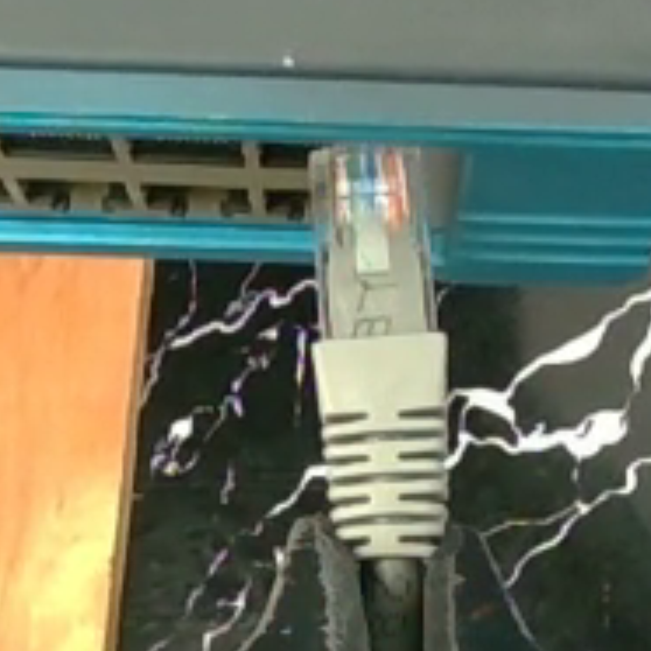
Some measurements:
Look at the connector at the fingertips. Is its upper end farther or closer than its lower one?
Farther.
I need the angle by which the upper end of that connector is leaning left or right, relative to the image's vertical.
4° left.
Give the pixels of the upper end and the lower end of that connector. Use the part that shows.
364,146 and 396,560
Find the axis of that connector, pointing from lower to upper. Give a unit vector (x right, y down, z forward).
(-0.06, -0.94, 0.33)
